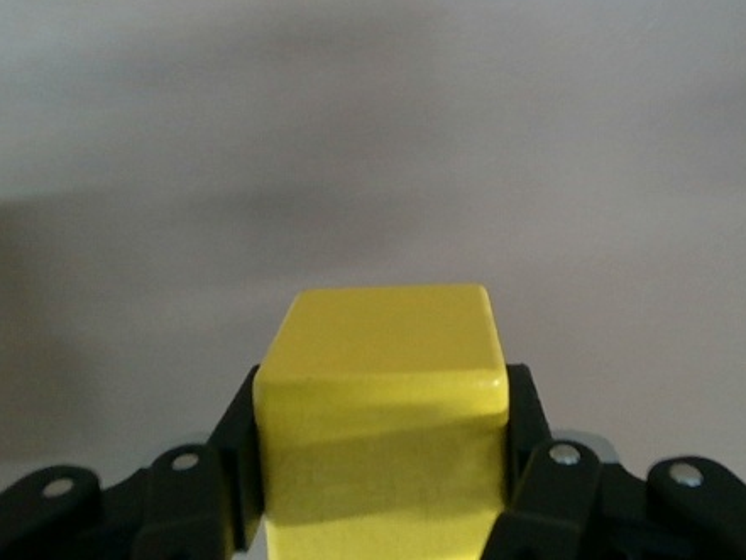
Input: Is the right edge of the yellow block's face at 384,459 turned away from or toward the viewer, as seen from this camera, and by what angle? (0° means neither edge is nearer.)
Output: toward the viewer by 3°
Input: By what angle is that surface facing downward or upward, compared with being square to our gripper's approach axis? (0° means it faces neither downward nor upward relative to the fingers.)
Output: downward by 3°
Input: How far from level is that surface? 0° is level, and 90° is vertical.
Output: 7°
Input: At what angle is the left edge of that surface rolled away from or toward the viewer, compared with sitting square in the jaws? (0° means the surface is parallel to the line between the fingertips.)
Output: toward the viewer by 1°
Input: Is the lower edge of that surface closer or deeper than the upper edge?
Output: deeper
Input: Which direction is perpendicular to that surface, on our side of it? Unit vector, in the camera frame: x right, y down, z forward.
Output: (-0.06, 0.35, -0.93)
